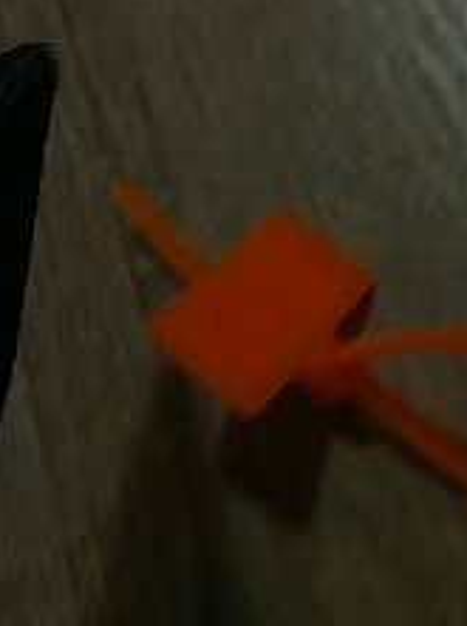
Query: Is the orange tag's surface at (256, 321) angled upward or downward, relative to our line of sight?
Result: Upward
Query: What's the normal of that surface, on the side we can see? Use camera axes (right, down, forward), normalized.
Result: (-0.33, -0.43, -0.84)
